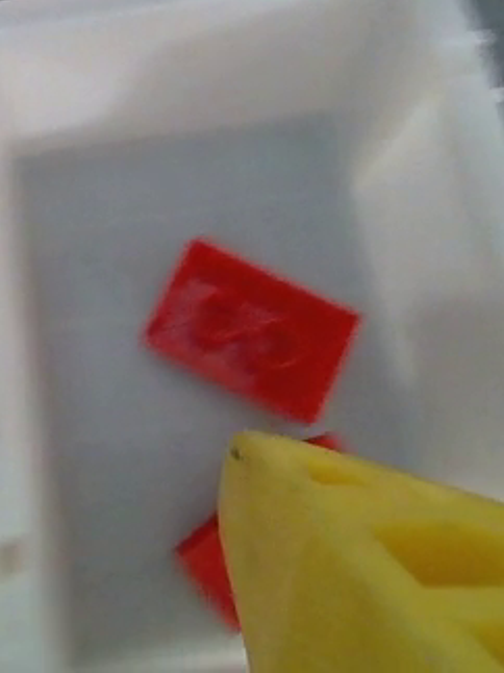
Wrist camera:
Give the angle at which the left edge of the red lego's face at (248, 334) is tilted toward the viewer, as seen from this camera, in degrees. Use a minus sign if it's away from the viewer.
-2
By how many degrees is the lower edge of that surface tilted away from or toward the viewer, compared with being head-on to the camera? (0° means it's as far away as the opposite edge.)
Toward the viewer by 2°
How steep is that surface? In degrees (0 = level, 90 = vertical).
13°
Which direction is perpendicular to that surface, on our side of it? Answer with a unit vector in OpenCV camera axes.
x=-0.04, y=-0.03, z=-1.00
